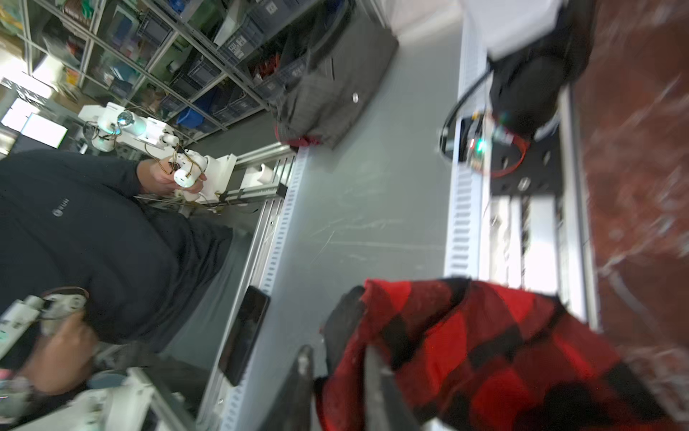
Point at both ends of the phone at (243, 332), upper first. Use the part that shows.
(260, 288) and (224, 383)

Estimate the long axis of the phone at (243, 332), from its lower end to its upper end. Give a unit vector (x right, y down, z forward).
(0.32, -0.92, 0.23)

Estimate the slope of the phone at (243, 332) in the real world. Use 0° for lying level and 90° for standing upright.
1°

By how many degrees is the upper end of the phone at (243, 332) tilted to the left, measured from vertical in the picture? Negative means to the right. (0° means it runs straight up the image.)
-21

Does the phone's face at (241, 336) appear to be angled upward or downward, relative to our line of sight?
up

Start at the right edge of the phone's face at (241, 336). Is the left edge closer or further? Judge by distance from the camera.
further

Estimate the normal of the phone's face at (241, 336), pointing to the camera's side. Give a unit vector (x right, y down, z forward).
(-0.55, -0.38, -0.75)

